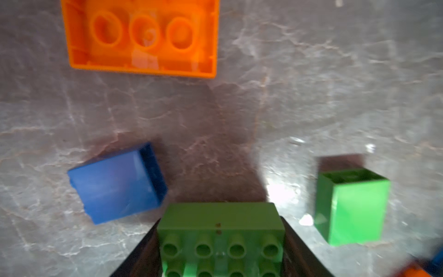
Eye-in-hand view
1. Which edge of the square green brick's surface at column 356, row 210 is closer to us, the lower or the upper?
upper
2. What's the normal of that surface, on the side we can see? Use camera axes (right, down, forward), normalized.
[0.04, 0.25, -0.97]
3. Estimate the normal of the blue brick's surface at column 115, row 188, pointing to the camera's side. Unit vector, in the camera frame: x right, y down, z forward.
[0.05, 0.24, -0.97]
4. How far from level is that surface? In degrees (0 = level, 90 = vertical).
0°
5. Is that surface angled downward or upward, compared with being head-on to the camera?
down
